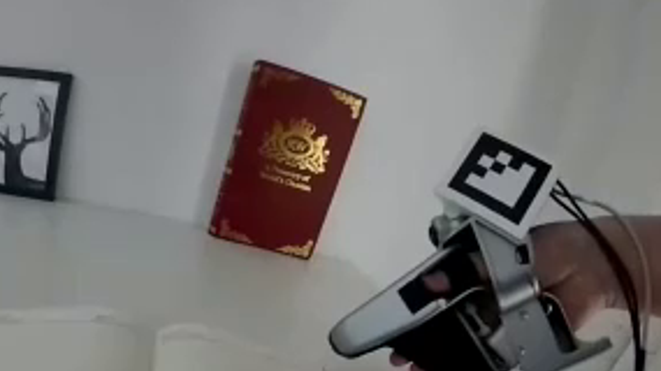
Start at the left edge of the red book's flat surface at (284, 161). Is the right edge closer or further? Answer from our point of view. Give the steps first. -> Normal (right, down, forward): x=0.31, y=0.14, z=-0.94
Result: further
